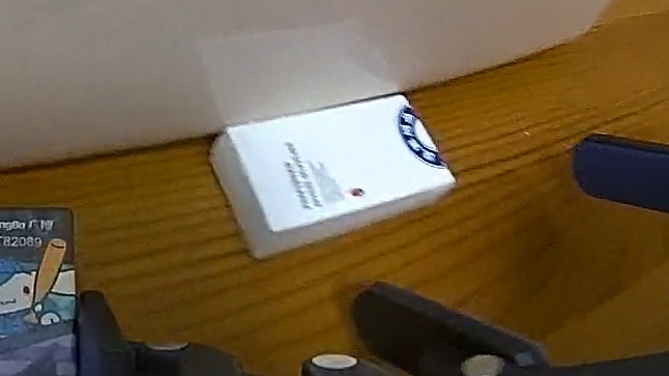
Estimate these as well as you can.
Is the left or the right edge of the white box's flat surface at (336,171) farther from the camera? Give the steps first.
Normal (right, down, forward): x=0.40, y=-0.50, z=-0.77
Result: right
